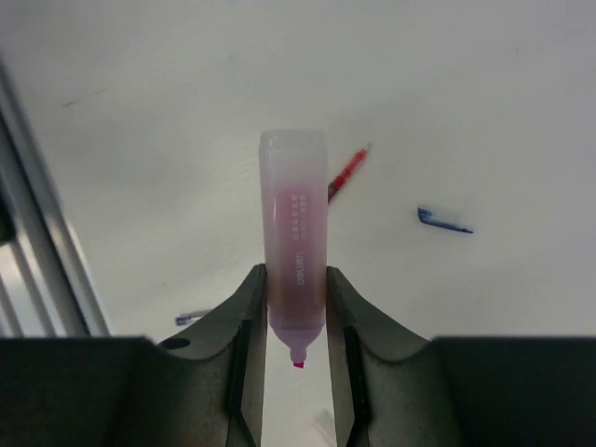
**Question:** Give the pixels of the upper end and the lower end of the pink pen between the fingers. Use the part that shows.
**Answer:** (x=296, y=129) and (x=295, y=367)

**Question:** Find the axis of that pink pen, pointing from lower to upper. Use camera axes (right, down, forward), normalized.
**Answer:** x=0.01, y=-0.96, z=-0.27

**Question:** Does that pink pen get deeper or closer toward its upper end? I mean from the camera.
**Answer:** Closer.

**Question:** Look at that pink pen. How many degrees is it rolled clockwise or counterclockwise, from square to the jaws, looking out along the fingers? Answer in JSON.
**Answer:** {"direction": "CW", "degrees": 1}

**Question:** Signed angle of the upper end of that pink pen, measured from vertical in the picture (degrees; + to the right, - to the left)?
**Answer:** 0

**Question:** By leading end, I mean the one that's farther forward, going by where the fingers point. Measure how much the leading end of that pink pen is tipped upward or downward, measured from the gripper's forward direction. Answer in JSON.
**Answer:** {"direction": "up", "degrees": 56}

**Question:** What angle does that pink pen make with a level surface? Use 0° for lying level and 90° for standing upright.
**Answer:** 16°.

